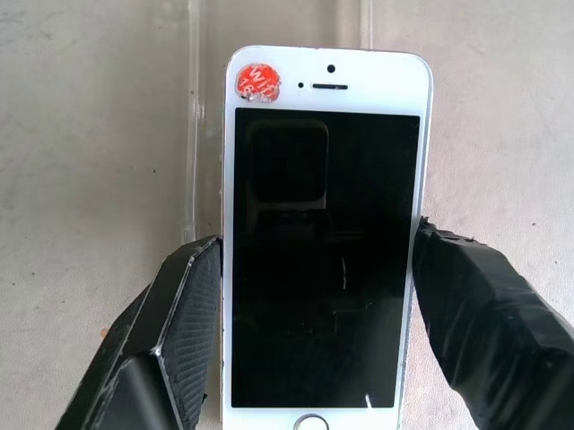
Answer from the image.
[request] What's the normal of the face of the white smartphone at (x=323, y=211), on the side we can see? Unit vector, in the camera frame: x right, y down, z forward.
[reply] [0.03, 0.06, -1.00]
